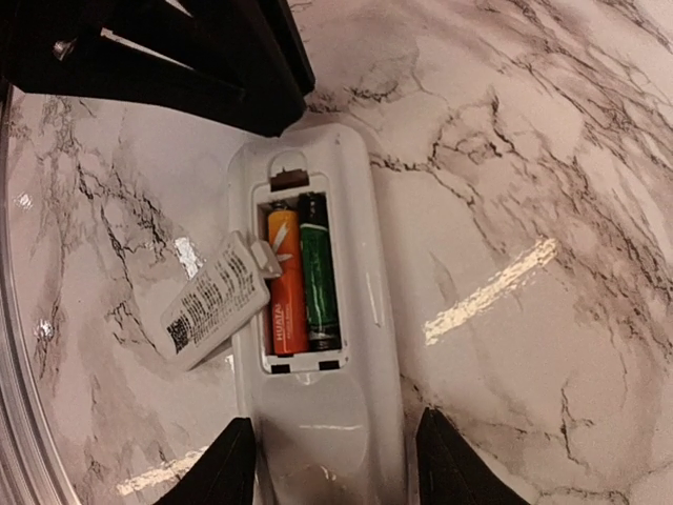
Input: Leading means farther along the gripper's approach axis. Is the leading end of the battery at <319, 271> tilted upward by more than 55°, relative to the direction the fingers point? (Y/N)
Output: N
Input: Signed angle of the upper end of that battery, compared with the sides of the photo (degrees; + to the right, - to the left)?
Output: -6
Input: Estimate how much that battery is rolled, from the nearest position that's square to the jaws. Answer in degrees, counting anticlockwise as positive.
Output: 8
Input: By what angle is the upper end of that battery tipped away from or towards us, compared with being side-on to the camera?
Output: 14° away
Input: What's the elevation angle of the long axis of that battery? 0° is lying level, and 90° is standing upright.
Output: 0°
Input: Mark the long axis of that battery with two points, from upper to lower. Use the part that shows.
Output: <311, 193> and <327, 349>
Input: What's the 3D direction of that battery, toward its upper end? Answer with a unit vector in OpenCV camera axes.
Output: x=-0.11, y=-0.95, z=0.28
